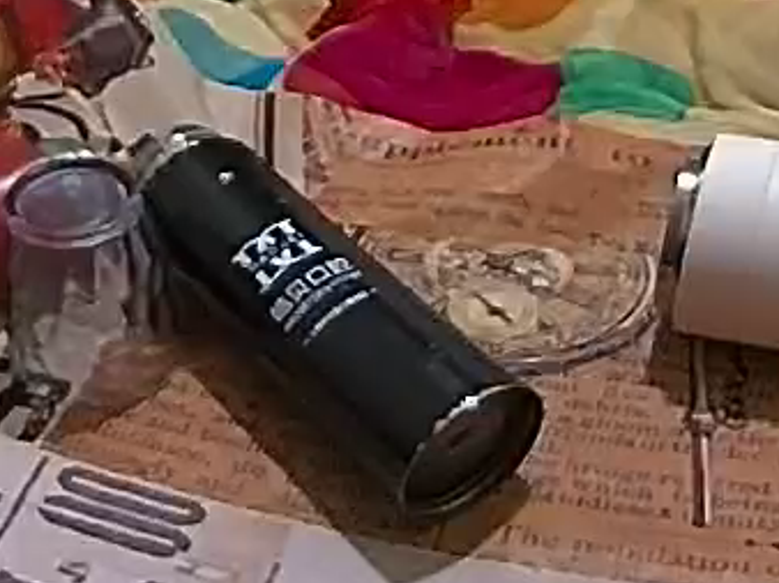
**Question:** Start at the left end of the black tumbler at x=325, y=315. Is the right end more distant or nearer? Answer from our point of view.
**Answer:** nearer

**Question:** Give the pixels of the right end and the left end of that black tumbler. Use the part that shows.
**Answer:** x=503, y=480 and x=153, y=142

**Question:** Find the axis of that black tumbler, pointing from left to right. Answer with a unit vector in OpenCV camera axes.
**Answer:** (0.61, 0.58, -0.54)

